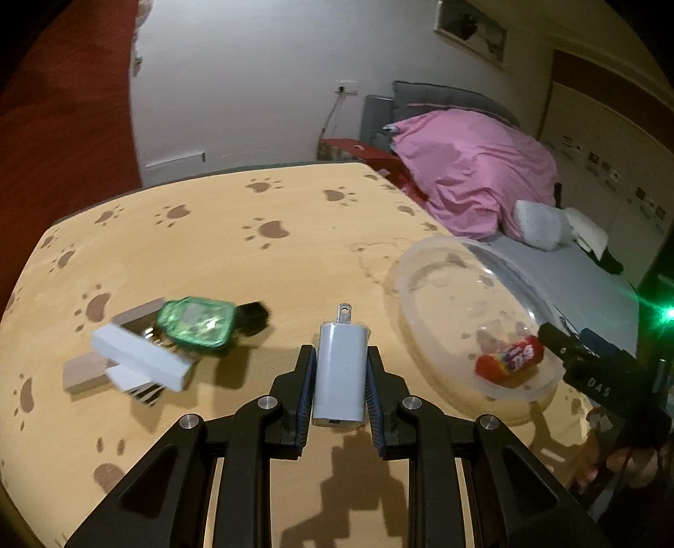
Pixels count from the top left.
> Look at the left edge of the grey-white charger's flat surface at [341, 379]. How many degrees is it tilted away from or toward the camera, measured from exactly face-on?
Toward by 7 deg.
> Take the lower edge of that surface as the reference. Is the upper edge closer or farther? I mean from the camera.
Farther.
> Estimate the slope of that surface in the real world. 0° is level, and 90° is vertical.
8 deg.
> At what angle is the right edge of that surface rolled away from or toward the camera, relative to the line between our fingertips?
Away by 5 deg.
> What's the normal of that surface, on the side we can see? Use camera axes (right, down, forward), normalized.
x=0.11, y=-0.62, z=-0.78
